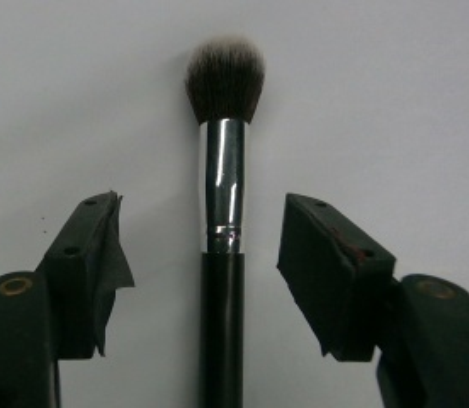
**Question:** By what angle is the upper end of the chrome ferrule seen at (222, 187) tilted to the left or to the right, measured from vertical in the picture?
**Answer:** 1 degree to the right

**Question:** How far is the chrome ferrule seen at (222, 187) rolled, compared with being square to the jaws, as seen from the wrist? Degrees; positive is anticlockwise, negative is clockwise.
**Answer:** -2

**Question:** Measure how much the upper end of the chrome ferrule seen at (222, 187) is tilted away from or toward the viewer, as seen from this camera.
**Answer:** 6 degrees away from the viewer

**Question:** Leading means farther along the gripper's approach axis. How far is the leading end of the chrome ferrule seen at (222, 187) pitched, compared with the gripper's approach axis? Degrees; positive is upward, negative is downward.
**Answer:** 70

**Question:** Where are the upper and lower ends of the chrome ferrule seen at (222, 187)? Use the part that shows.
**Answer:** (224, 120) and (221, 253)

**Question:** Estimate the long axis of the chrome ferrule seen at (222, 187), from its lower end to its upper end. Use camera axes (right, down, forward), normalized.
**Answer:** (0.02, -1.00, 0.05)

